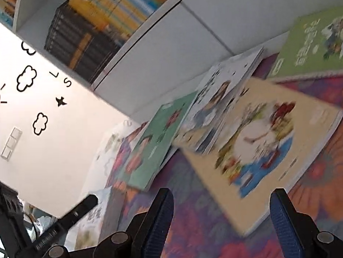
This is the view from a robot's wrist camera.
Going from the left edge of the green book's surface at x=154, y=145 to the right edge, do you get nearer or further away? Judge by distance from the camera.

nearer

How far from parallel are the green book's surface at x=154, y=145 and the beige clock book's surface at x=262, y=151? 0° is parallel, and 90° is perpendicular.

6 degrees

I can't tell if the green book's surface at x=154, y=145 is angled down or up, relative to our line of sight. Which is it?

up

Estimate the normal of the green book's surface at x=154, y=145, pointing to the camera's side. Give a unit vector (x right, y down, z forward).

(-0.73, -0.58, -0.36)

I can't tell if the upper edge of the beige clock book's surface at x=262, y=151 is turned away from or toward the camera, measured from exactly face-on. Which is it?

away from the camera

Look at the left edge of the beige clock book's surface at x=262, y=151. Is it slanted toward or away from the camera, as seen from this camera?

away from the camera

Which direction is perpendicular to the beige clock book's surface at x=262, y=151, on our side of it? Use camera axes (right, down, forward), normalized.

(-0.76, -0.49, -0.42)

